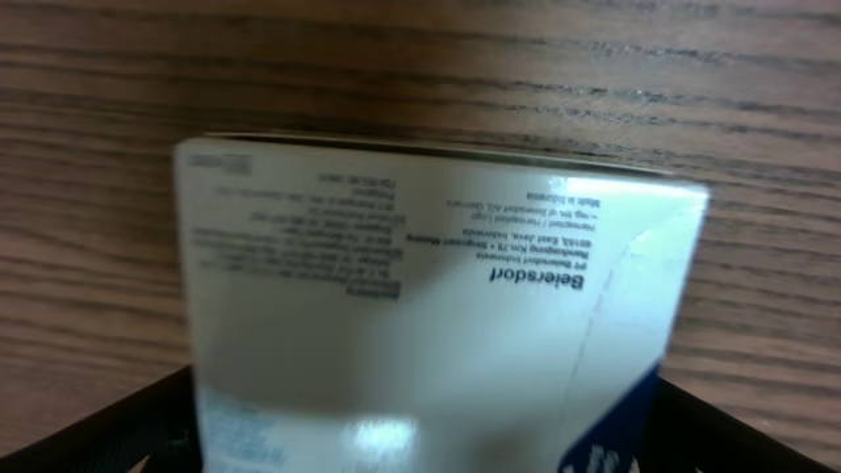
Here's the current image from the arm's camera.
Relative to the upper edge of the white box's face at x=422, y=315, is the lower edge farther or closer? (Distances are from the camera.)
Farther.
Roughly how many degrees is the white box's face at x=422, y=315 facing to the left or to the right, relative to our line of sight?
4° left.
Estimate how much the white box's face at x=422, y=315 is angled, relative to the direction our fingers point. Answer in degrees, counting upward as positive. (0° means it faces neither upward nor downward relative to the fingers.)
13
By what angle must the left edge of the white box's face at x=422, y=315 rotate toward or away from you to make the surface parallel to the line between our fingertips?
Turn it 4° toward me.
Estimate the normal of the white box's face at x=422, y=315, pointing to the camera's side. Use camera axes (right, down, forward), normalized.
[-0.07, 0.22, -0.97]
